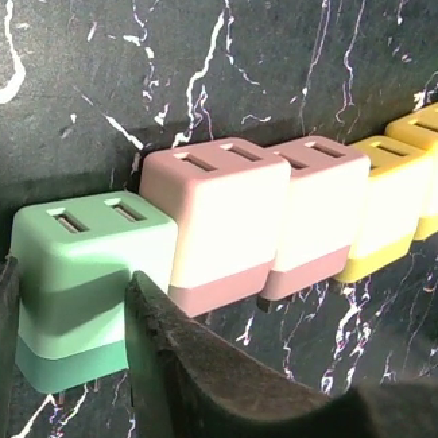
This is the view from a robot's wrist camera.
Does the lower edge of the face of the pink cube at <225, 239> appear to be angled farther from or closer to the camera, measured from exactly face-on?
farther

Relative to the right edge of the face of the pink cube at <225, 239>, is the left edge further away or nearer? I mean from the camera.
nearer

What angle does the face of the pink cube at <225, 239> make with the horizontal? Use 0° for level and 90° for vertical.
5°

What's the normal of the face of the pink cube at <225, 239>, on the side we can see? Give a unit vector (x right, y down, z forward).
x=0.66, y=0.40, z=-0.64

